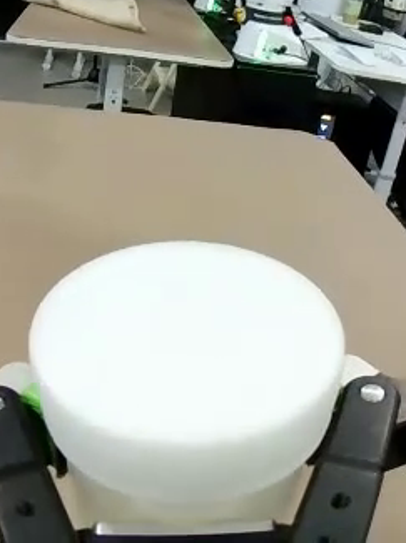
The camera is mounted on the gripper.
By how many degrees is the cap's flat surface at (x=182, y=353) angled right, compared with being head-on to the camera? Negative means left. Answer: -1
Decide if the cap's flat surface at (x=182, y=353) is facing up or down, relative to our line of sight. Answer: up
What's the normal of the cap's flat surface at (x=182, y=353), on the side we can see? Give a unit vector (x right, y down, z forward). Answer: [0.00, -0.77, -0.63]
